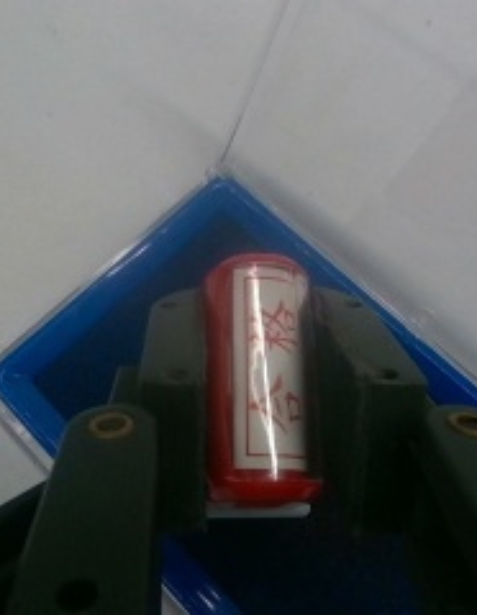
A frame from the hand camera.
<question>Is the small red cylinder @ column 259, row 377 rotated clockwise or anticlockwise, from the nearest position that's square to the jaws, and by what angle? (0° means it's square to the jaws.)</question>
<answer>Clockwise by 2 degrees</answer>
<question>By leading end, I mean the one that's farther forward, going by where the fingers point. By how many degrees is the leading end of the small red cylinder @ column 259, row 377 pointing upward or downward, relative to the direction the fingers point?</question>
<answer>Upward by 50 degrees</answer>
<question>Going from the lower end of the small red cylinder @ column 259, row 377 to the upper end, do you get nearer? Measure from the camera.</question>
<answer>No</answer>
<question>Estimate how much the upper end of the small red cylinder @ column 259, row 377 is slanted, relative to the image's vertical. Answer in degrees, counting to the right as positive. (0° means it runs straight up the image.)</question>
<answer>0</answer>
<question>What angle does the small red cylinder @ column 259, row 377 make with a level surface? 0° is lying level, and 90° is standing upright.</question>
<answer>3 degrees</answer>
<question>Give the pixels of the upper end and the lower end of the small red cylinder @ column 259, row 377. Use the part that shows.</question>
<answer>column 258, row 254 and column 259, row 506</answer>
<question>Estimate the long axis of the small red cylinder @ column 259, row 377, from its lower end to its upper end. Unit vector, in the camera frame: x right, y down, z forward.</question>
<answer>[0.01, -0.92, 0.39]</answer>
